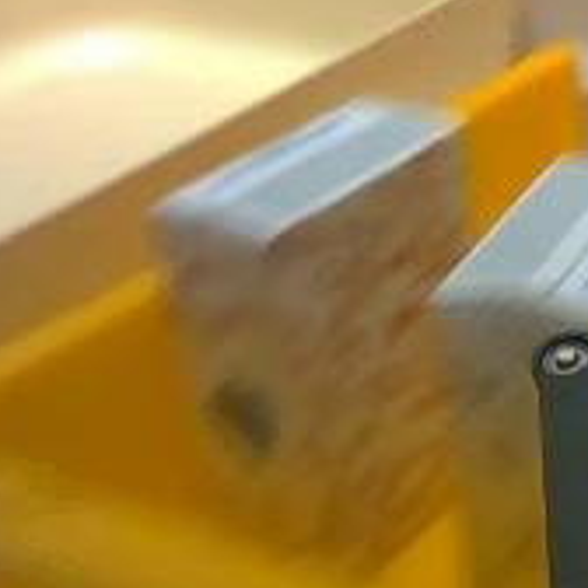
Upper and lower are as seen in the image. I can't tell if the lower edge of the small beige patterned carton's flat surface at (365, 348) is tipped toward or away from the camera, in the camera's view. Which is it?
away from the camera
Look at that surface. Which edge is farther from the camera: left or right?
the right edge
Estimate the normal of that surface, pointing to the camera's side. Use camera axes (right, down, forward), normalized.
x=0.70, y=0.23, z=-0.67
